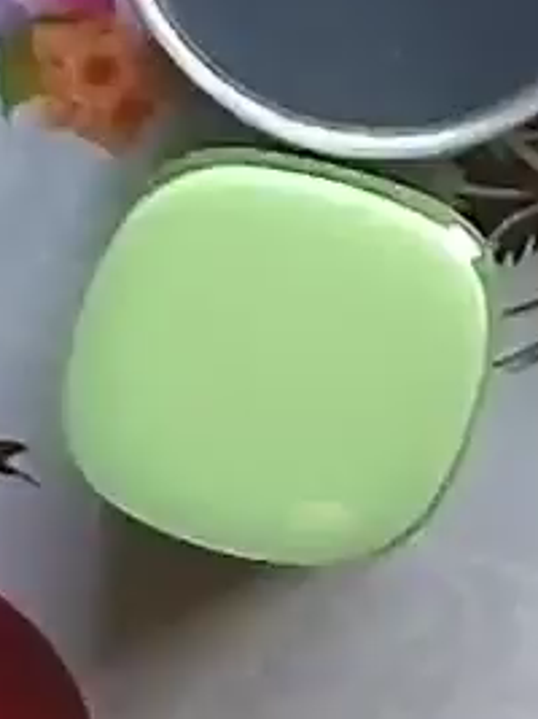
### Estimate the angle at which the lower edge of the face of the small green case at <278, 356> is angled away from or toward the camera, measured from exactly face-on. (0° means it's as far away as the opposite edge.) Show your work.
Normal (right, down, forward): x=-0.05, y=0.06, z=-1.00
Result: 3 degrees away.

